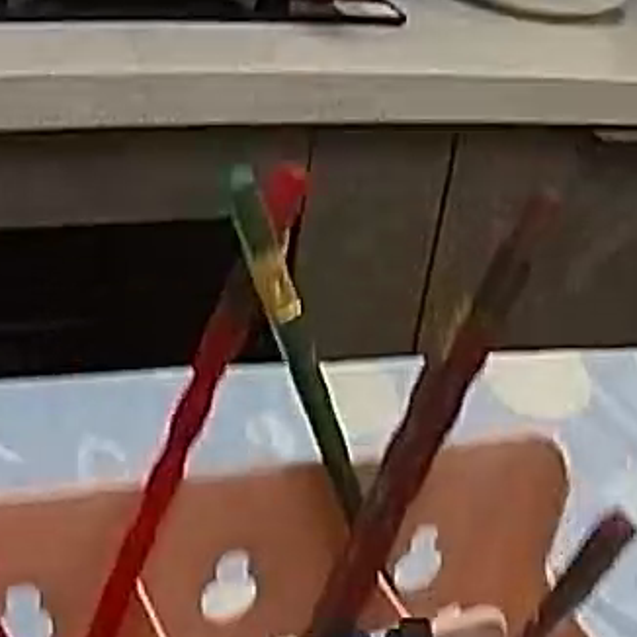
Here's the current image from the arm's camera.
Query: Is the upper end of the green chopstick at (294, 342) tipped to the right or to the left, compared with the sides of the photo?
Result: to the left
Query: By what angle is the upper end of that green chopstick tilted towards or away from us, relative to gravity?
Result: 11° towards us
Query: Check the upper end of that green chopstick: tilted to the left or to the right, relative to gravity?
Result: to the left
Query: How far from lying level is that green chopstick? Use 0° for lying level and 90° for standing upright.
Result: 65°
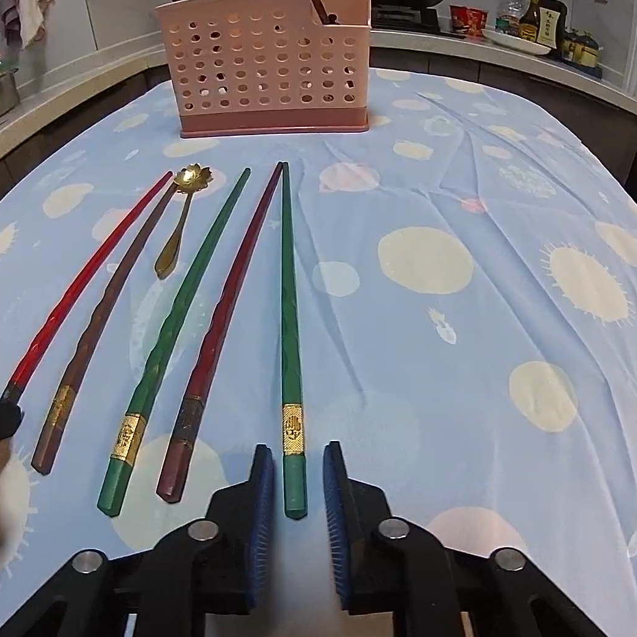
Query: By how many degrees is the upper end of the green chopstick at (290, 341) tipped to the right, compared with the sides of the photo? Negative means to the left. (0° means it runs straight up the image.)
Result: -2
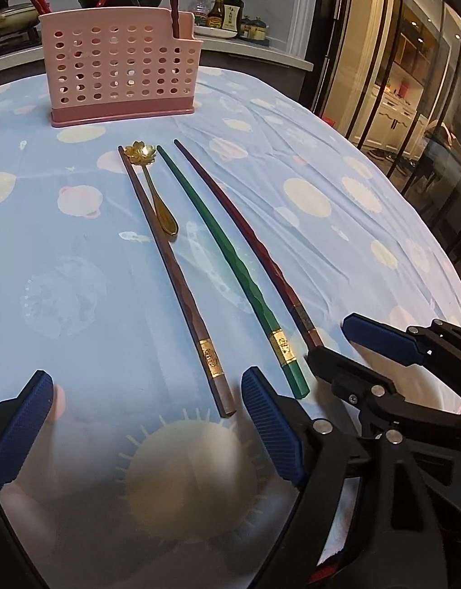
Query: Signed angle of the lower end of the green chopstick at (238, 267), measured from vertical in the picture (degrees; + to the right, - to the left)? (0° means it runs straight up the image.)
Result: 30
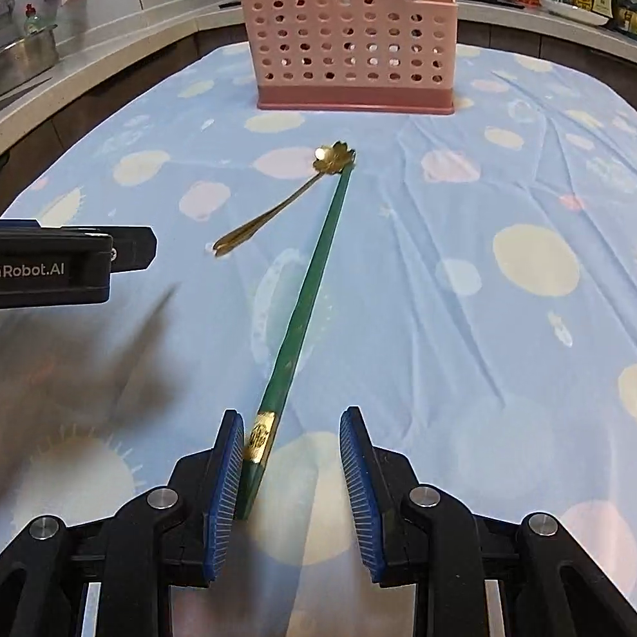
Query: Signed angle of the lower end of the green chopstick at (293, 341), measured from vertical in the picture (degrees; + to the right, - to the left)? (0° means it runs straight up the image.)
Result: -18
